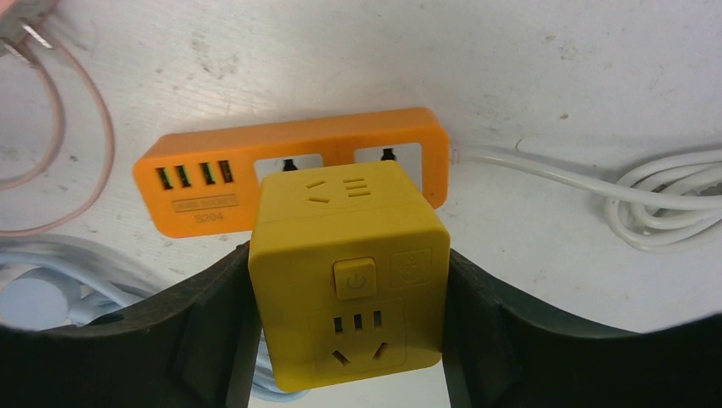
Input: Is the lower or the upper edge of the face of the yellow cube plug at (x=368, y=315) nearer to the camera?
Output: upper
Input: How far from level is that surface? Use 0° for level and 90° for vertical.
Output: 7 deg
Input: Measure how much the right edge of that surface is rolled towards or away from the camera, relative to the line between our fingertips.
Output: away by 8 deg
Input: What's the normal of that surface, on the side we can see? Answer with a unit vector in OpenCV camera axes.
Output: [0.16, 0.42, -0.89]
